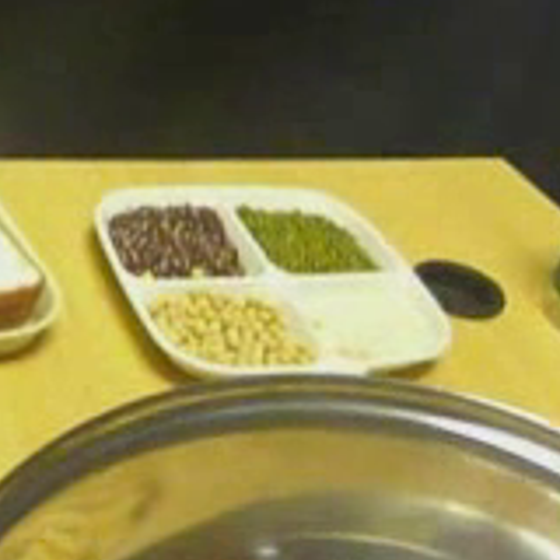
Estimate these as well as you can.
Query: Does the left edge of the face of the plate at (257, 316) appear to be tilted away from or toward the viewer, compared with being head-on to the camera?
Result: toward
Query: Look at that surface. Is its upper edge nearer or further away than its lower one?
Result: further away
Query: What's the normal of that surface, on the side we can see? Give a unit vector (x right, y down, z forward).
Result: [0.26, -0.80, -0.54]
